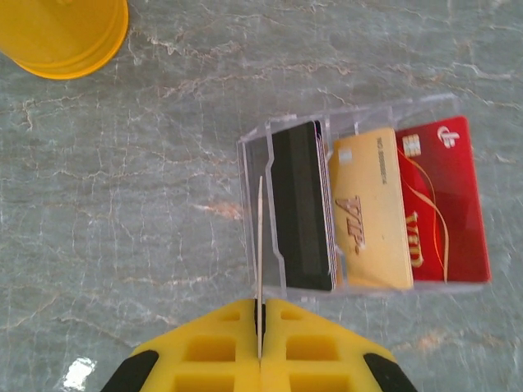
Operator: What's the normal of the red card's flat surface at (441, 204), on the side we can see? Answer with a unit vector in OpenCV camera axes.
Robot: x=-0.60, y=-0.01, z=-0.80
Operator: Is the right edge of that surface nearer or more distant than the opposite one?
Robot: nearer
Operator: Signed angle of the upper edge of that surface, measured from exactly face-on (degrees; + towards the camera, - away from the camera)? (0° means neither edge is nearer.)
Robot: 0
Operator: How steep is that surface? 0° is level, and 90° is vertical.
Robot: 40 degrees
